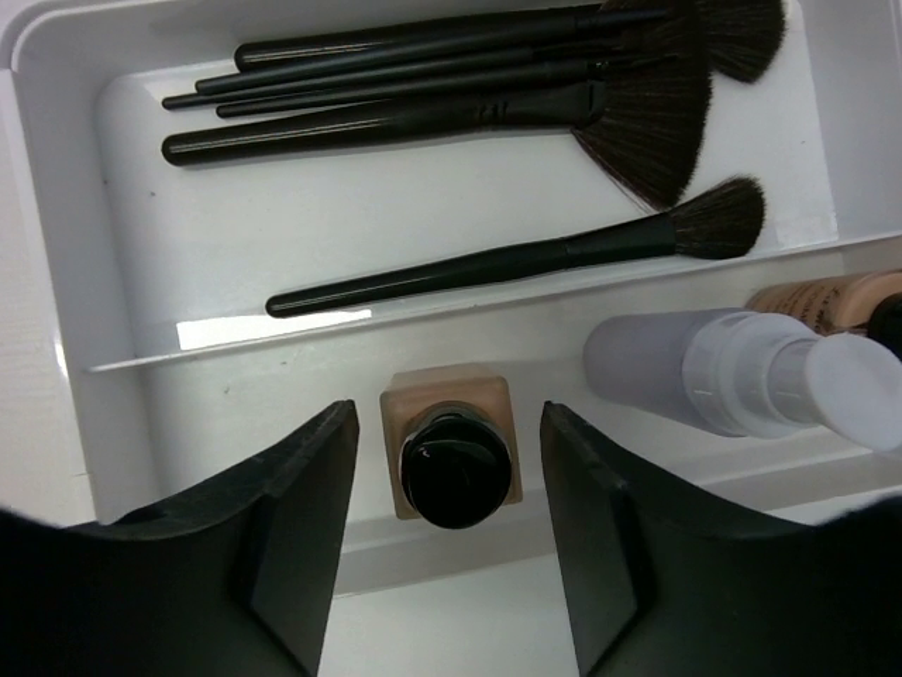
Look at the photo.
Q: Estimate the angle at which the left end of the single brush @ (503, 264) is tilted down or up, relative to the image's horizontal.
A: 10 degrees down.
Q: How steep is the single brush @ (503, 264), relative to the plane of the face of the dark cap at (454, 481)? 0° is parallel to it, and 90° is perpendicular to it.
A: 2 degrees.
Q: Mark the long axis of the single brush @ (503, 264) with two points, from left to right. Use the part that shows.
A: (265, 309) and (765, 217)
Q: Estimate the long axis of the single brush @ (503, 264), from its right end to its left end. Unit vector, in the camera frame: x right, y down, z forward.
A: [-0.98, 0.19, -0.04]
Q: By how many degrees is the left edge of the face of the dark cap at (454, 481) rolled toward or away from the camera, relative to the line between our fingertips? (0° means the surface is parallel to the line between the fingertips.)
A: 2 degrees toward.
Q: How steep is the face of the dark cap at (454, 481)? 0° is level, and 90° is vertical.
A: 3 degrees.
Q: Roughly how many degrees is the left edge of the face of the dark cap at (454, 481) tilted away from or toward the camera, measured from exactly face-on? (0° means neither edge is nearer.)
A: 2 degrees toward.
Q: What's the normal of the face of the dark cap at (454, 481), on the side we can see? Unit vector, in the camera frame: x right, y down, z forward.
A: [0.03, 0.05, -1.00]
